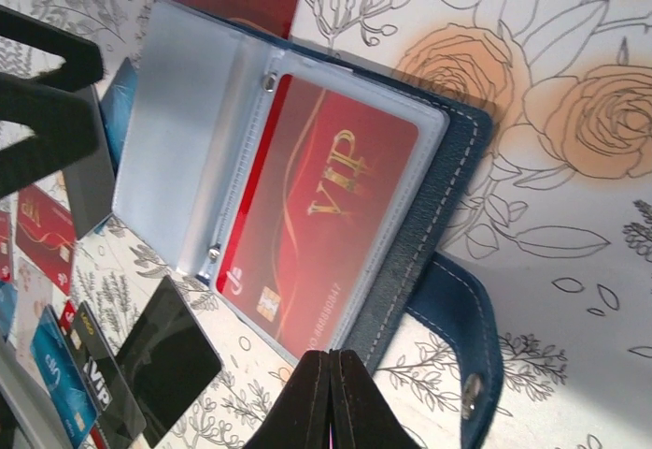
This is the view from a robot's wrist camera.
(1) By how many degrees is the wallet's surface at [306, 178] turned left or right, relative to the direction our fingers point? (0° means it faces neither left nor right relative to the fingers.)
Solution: 29° left
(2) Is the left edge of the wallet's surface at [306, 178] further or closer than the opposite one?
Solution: further
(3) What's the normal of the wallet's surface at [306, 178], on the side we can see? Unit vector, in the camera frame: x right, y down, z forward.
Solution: x=-0.50, y=0.09, z=-0.86
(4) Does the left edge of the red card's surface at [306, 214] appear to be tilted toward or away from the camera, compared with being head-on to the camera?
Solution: away
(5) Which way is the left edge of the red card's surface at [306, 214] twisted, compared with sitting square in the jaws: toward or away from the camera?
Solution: away
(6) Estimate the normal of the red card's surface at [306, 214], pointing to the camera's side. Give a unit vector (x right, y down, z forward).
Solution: x=-0.55, y=0.07, z=-0.83
